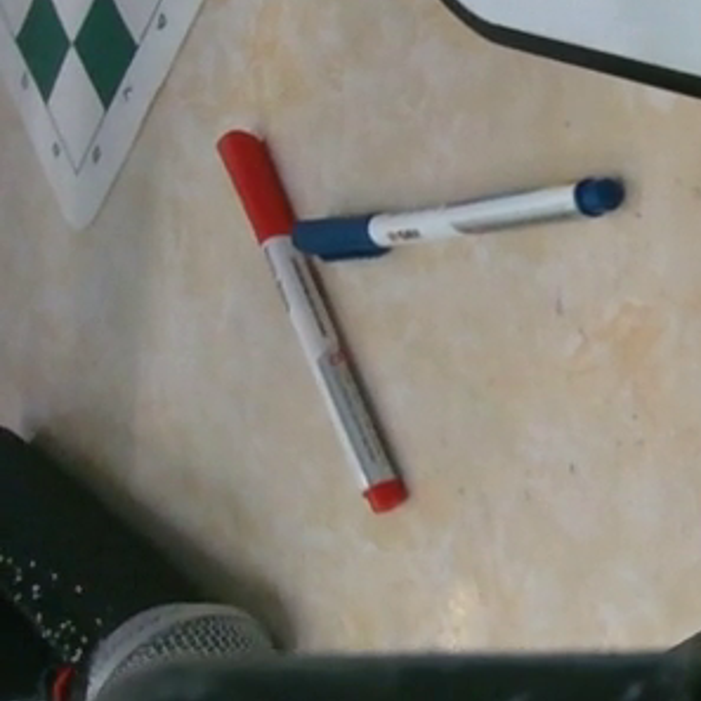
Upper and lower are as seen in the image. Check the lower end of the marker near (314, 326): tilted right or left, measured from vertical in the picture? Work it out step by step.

Ends: lower (391, 509); upper (233, 130)
Result: Right.

